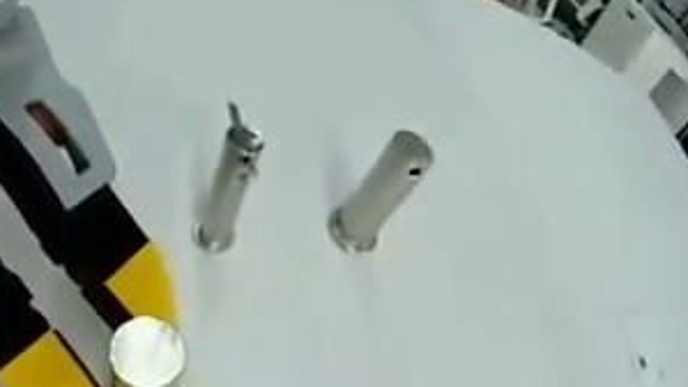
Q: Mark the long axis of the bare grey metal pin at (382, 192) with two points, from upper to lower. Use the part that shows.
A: (421, 137) and (341, 246)
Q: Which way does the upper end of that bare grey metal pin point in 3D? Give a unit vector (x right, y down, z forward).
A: [0.42, -0.62, -0.66]
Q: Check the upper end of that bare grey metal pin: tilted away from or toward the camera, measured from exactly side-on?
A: Toward the camera.
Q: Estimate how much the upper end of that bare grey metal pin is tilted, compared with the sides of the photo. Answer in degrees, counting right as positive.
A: 36
